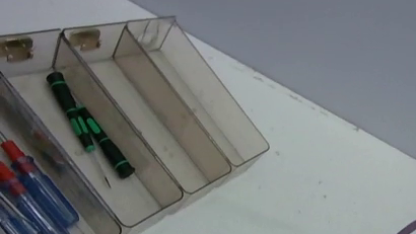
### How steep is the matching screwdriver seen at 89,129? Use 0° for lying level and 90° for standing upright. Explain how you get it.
Ends: lower 129,176; upper 45,76
Axis, upper to lower (right, down, forward): [0.60, 0.76, -0.24]
Up: [0.42, -0.56, -0.71]
Result: 0 degrees.

